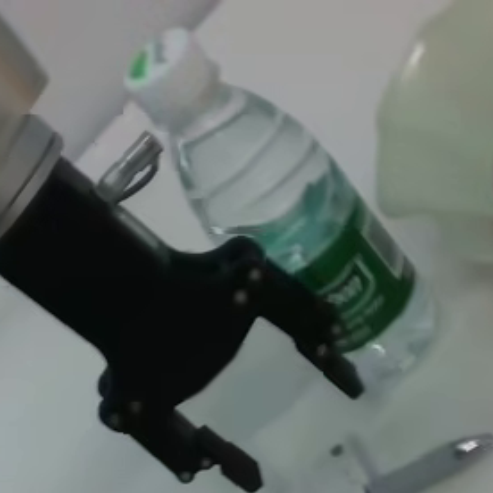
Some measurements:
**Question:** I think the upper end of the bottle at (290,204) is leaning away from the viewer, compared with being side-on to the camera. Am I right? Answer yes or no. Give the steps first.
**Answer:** Ends: upper (143,49); lower (429,351)
Axis, lower to upper (right, down, forward): (-0.67, -0.66, -0.33)
Result: no

